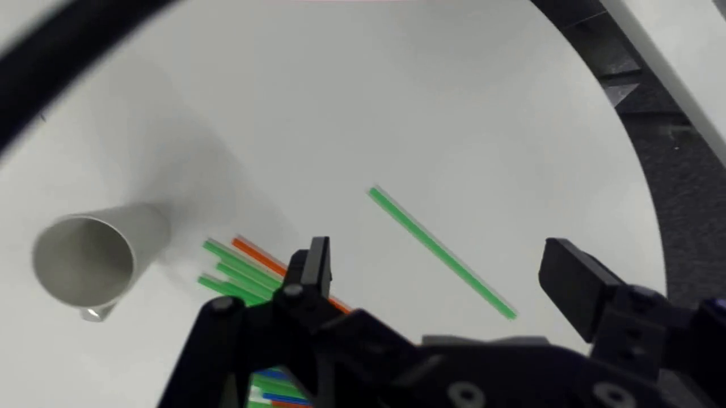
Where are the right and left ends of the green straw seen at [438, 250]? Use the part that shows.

[514, 318] and [370, 189]

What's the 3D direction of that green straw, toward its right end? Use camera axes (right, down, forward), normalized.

x=0.73, y=0.65, z=0.19

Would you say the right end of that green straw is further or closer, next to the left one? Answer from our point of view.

Further.

